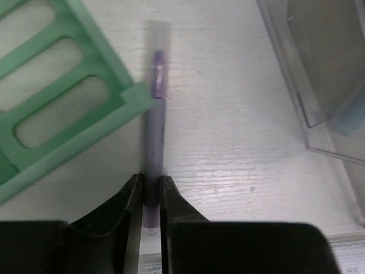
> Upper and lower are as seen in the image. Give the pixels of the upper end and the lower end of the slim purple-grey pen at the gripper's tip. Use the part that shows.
160,50 and 149,228
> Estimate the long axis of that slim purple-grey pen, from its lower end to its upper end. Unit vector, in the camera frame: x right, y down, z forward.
(0.08, -0.99, -0.09)
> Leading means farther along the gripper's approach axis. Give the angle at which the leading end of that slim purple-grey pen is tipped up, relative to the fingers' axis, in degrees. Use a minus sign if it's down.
49
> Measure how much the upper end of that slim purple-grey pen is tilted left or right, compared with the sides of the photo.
4° right
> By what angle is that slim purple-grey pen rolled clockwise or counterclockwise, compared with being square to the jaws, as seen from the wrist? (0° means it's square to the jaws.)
5° clockwise
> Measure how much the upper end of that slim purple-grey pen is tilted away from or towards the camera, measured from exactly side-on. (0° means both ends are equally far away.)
7° towards
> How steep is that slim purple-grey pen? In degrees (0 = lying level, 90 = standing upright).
1°
